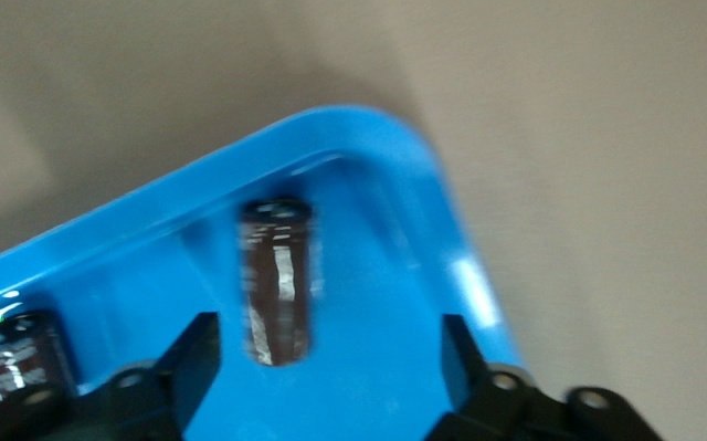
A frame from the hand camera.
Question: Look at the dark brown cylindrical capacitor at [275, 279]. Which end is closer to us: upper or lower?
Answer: Upper

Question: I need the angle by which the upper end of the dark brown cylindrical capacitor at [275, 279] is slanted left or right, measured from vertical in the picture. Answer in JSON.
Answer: {"direction": "left", "degrees": 2}

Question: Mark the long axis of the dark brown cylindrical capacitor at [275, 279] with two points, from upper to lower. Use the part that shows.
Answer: [272, 199] and [279, 365]

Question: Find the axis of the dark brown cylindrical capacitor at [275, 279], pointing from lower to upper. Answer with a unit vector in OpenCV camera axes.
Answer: x=0.01, y=-0.94, z=-0.34

